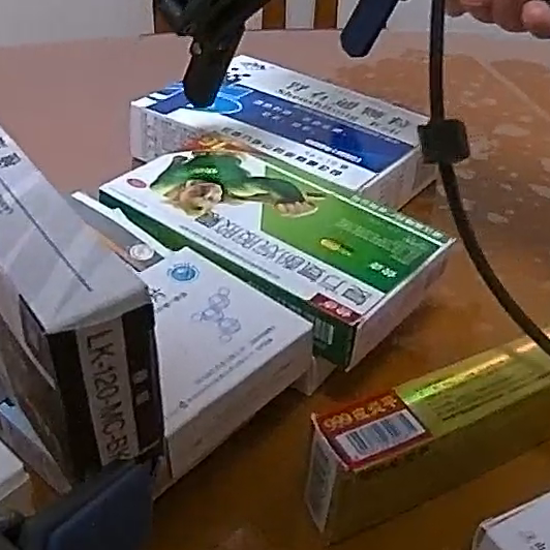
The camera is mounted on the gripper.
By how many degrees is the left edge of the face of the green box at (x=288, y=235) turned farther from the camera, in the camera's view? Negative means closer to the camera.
-6
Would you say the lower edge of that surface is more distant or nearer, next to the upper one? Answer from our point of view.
nearer
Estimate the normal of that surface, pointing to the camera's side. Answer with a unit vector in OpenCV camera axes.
x=0.05, y=-0.78, z=-0.62
